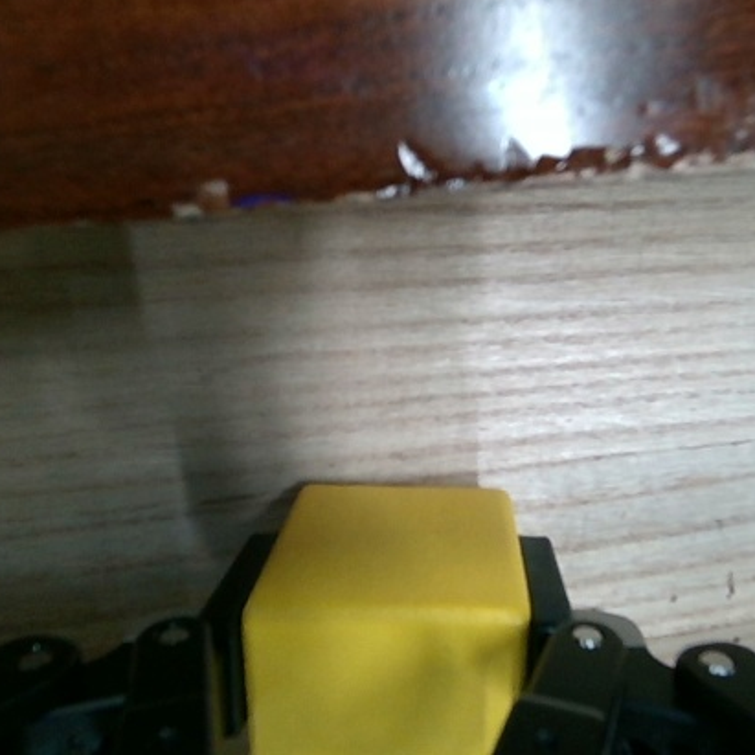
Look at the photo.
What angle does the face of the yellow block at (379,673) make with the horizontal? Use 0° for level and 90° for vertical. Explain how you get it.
Normal (right, down, forward): [-0.06, 0.34, -0.94]
Up: [0.07, 0.25, -0.97]
Result: 9°
